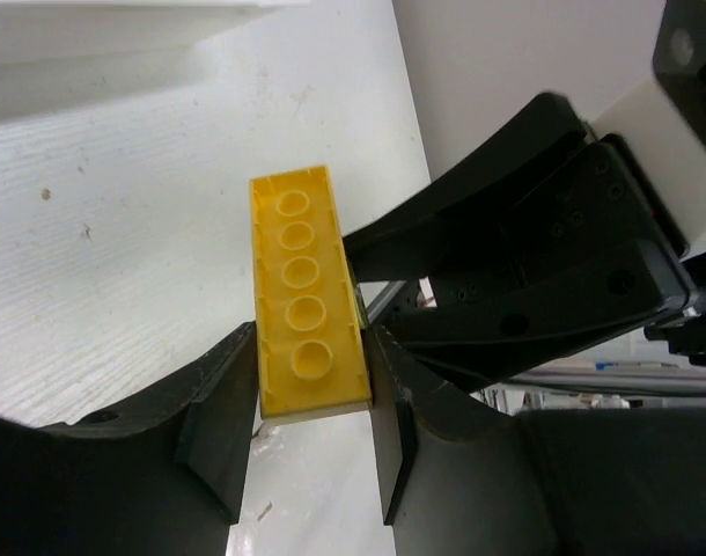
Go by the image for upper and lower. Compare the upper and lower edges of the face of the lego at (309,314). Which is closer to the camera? lower
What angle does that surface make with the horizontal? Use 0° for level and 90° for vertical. 68 degrees
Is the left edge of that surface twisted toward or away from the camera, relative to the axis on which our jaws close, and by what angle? away by 6 degrees
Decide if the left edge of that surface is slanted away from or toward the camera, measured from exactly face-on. away
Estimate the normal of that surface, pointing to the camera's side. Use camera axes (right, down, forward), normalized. (-0.09, -0.56, -0.82)
